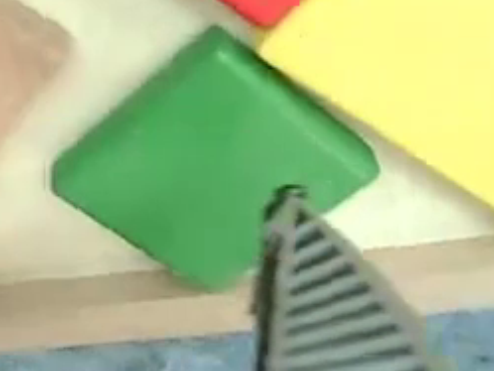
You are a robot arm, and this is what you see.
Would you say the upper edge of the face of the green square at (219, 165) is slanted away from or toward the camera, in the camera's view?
toward
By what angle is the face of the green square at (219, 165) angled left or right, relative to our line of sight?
right by 7 deg
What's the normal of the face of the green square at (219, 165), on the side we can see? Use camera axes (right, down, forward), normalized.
x=0.12, y=0.64, z=-0.76
